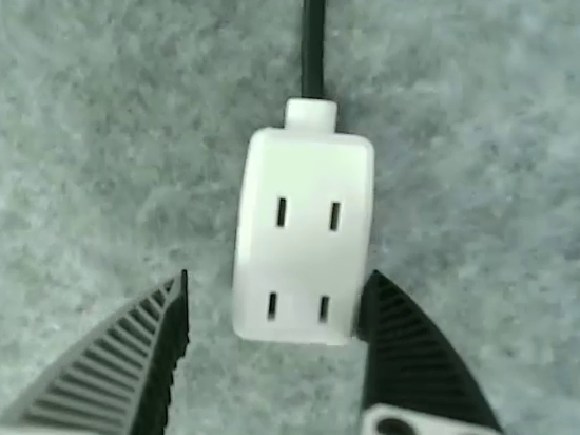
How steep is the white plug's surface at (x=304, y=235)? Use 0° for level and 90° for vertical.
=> 8°
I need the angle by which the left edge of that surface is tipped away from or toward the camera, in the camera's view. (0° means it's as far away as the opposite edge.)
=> toward the camera by 8°
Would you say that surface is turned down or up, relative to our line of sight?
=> down
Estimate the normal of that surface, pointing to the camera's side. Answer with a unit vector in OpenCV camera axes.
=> [0.11, 0.17, -0.98]
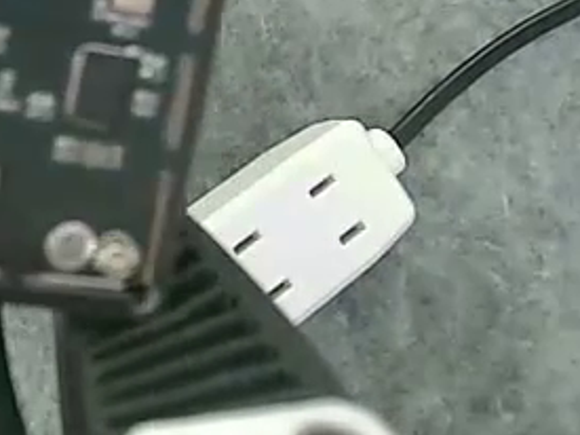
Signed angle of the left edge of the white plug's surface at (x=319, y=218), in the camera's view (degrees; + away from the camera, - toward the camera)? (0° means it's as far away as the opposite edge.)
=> -29
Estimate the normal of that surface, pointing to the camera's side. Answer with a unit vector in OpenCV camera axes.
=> [0.46, 0.01, -0.89]
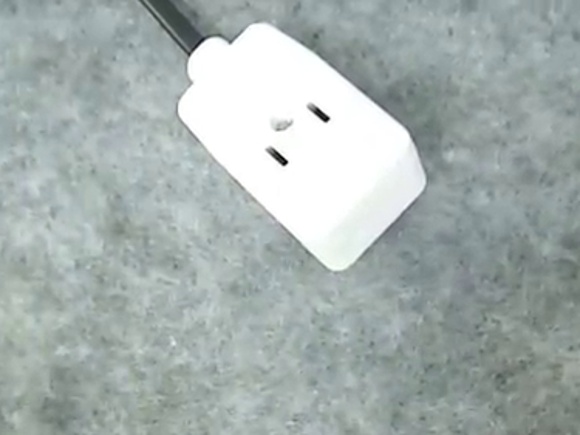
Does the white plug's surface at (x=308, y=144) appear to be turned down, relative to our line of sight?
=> nope
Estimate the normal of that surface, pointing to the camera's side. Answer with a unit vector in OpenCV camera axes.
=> [-0.36, -0.38, -0.85]
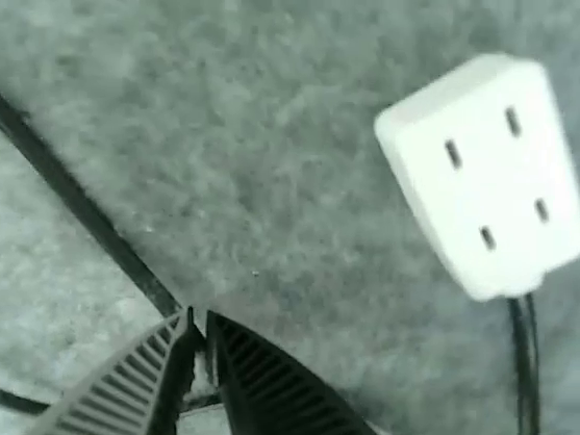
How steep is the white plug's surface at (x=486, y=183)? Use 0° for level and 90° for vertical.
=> 2°
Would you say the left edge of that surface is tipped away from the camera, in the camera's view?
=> nope
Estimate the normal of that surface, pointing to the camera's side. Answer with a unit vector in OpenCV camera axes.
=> [0.08, 0.31, -0.95]
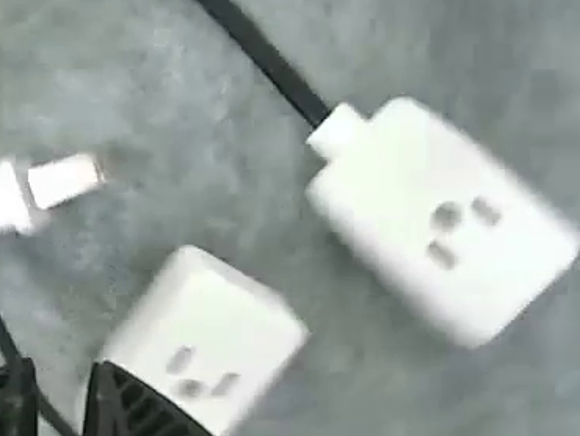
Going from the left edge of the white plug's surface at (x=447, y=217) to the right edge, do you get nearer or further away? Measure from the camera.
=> further away
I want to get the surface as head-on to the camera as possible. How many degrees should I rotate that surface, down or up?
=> turn it down by 8°
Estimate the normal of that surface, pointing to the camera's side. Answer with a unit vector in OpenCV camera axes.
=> [0.38, -0.12, -0.92]
